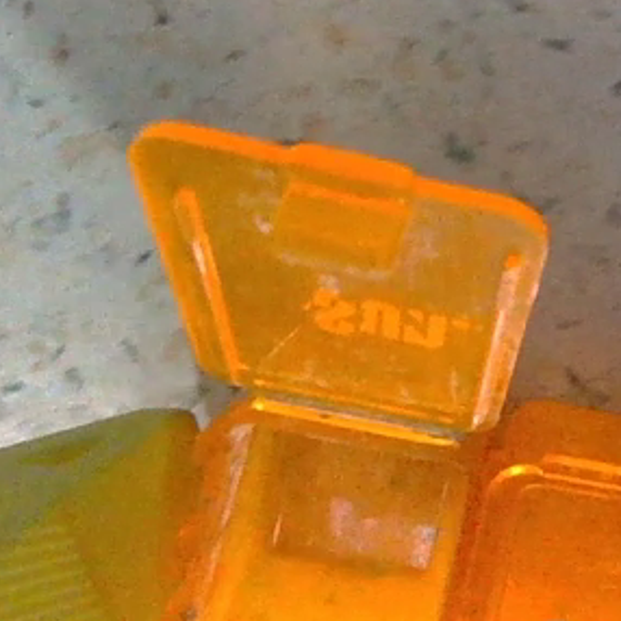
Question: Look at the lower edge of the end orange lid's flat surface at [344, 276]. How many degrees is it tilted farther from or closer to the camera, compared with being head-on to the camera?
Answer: Farther from the camera by 28°.

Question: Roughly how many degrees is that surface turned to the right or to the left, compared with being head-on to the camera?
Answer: To the left by 16°.

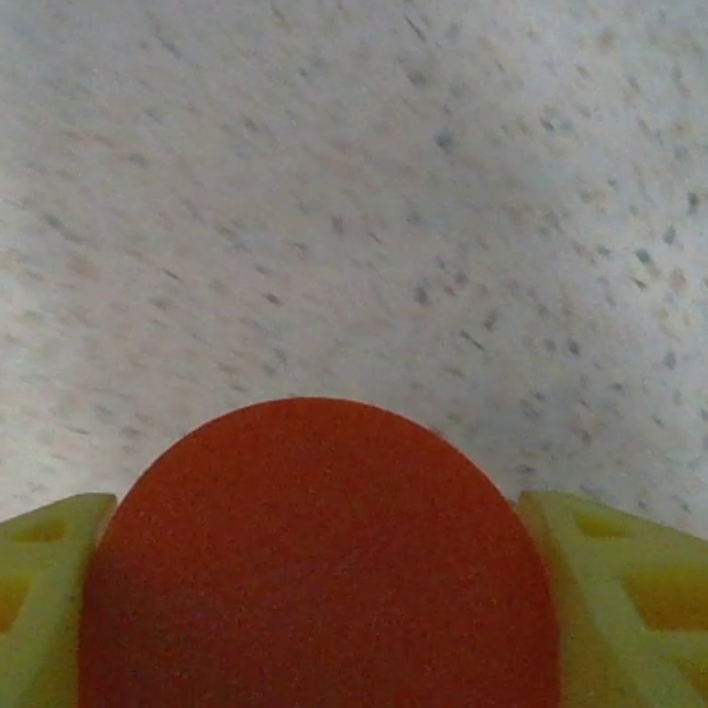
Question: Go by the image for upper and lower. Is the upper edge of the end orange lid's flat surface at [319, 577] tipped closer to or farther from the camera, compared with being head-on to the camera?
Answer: Farther from the camera.

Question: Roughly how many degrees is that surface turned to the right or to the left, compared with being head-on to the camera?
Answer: To the right by 1°.

